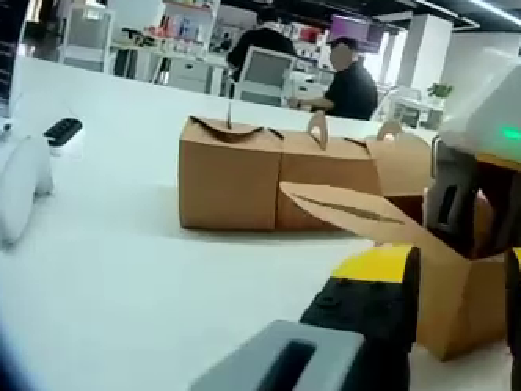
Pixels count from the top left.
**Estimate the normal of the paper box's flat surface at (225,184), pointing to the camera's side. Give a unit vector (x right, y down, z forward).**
[0.16, 0.41, -0.90]

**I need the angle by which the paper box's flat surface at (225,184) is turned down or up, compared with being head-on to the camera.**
down by 23°

